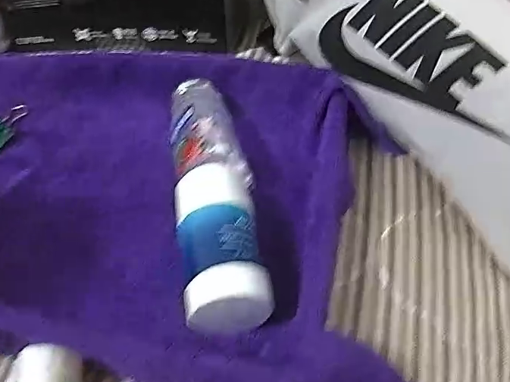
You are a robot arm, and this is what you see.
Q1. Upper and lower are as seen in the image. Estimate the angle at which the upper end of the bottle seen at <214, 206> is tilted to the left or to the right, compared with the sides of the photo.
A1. 9 degrees to the left

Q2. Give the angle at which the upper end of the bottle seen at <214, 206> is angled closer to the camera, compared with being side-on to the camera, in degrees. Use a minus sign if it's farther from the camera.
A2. -45

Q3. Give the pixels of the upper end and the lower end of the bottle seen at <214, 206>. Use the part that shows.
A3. <193, 80> and <232, 334>

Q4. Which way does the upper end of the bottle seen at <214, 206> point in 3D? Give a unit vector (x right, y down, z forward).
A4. x=-0.17, y=-0.72, z=0.67

